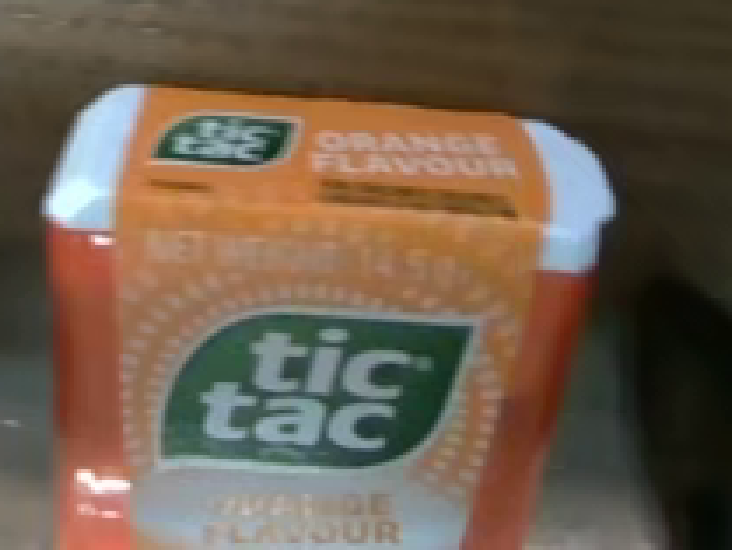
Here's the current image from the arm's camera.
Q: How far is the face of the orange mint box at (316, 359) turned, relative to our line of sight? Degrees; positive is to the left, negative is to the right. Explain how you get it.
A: Normal (right, down, forward): (0.05, 0.61, -0.79)
Result: -1
